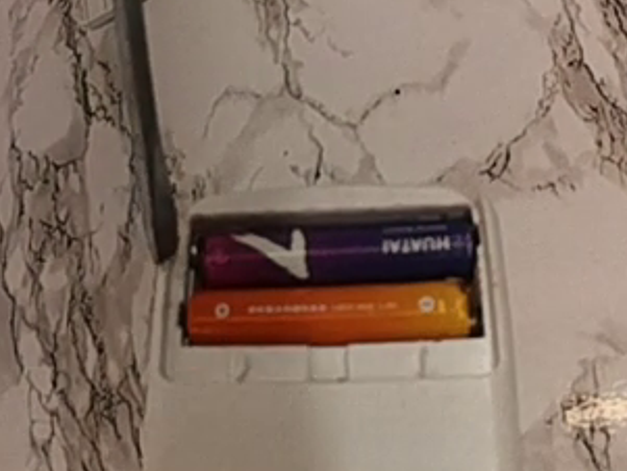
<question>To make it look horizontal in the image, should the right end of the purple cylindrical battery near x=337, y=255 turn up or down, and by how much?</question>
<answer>Turn it 3 degrees down</answer>
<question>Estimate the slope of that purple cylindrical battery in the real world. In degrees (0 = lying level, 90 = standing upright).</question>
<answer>16 degrees</answer>
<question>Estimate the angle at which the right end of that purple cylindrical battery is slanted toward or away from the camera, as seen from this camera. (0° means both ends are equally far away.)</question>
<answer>3 degrees toward the camera</answer>
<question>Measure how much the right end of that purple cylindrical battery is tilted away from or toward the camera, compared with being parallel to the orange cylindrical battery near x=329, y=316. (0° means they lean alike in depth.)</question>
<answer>2 degrees away from the camera</answer>
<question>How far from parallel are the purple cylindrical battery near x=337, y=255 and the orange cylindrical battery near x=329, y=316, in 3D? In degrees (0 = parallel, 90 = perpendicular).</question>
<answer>2 degrees</answer>
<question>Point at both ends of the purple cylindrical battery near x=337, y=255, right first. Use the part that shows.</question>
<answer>x=476, y=247 and x=198, y=261</answer>
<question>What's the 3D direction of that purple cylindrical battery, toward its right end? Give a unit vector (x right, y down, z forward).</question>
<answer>[0.99, -0.05, -0.09]</answer>
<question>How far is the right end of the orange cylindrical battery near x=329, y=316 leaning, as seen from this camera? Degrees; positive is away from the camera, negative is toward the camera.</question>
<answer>-6</answer>
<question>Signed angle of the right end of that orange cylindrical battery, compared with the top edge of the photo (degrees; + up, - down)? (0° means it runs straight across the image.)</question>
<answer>2</answer>
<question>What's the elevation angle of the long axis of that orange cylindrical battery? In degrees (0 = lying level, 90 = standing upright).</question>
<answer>14 degrees</answer>
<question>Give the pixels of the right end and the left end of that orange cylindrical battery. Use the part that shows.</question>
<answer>x=471, y=310 and x=188, y=319</answer>
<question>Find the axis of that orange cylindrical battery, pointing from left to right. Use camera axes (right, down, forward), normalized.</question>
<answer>[0.99, -0.04, -0.12]</answer>
